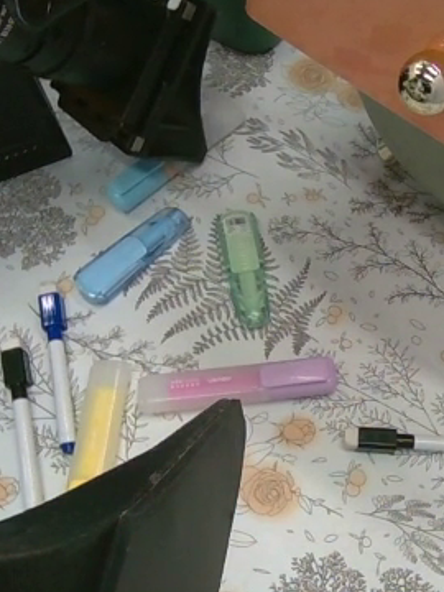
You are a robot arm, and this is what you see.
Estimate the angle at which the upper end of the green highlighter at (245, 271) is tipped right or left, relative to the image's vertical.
10° left
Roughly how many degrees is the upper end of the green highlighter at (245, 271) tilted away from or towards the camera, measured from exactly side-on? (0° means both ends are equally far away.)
26° away from the camera
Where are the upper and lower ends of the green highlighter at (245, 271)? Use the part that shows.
(234, 211) and (255, 328)
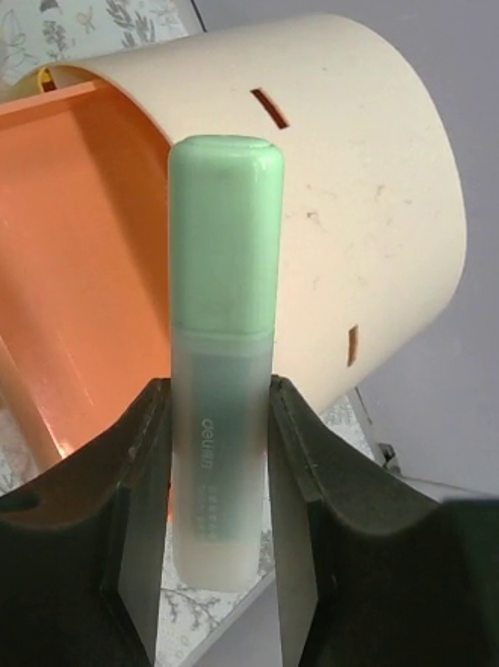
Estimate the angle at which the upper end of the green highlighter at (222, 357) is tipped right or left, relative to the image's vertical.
3° right
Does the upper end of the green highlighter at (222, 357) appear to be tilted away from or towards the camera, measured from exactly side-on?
towards the camera
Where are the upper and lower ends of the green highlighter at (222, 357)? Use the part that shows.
(234, 137) and (209, 590)
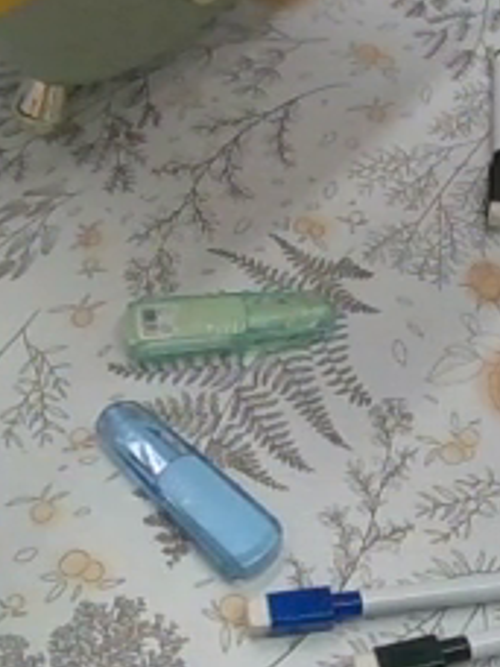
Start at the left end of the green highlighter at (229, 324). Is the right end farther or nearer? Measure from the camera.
farther
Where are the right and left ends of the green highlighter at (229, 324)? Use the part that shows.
(335, 316) and (123, 331)
